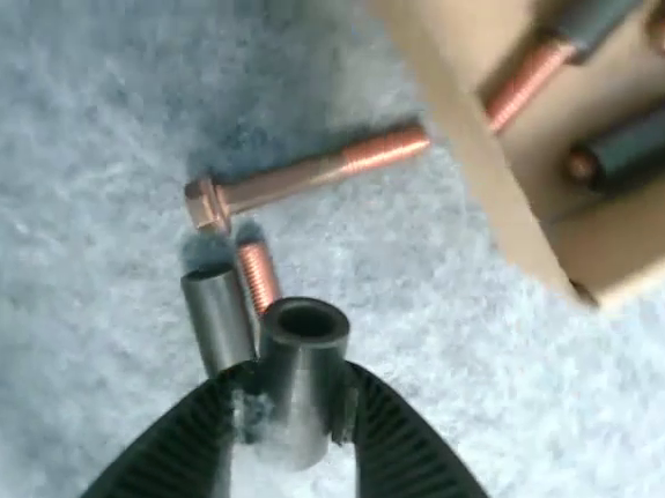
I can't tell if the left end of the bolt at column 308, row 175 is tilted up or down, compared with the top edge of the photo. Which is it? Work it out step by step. Ends: left column 189, row 213; right column 429, row 137
Result: down
